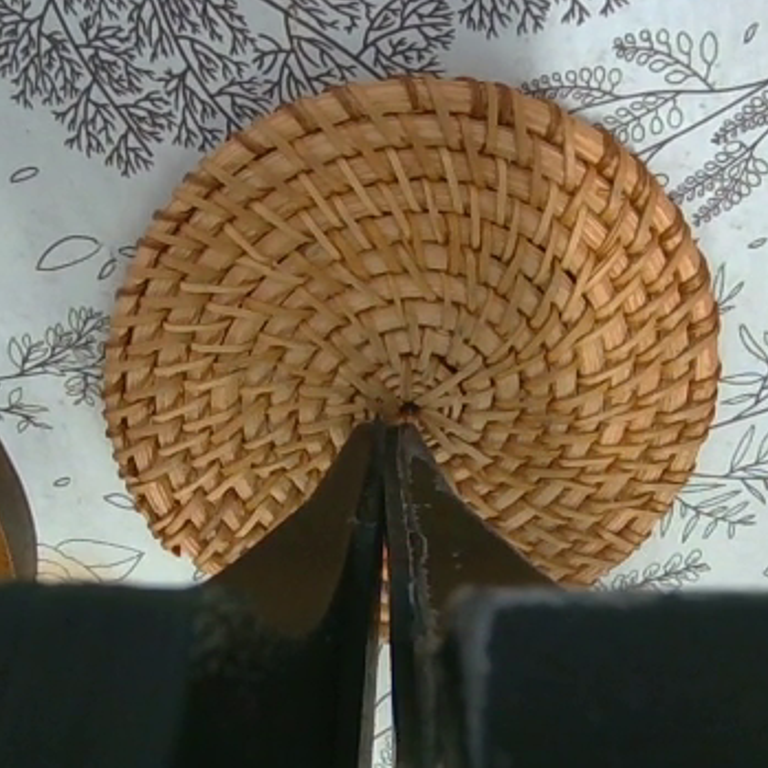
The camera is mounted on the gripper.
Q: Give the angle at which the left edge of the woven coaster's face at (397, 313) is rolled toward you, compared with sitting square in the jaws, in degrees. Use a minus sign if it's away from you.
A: 3
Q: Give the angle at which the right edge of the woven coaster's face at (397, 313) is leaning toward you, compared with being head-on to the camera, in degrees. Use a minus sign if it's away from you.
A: -3
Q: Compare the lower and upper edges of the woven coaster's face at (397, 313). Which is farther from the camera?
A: lower
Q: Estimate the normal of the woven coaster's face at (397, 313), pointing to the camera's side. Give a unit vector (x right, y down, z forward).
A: (0.04, 0.42, -0.91)
